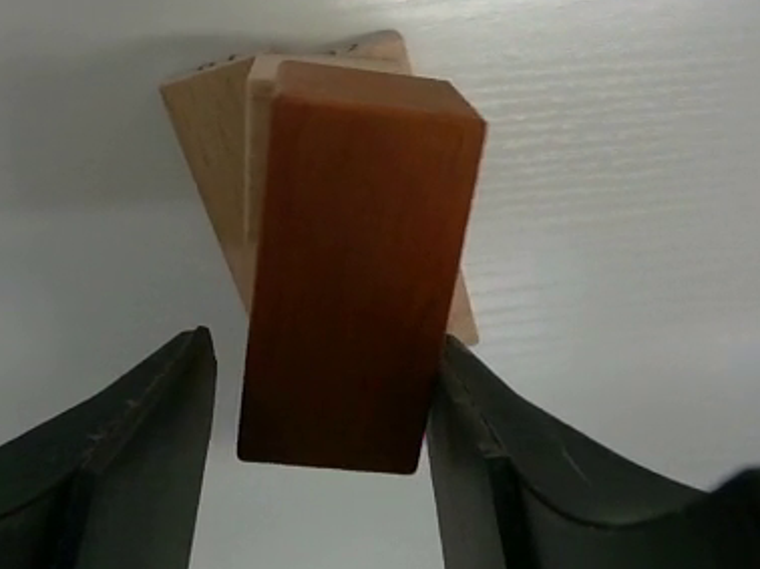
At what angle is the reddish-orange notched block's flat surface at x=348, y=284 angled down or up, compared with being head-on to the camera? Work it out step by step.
Normal (right, down, forward): (0.07, 0.40, -0.91)
Result: 24° down
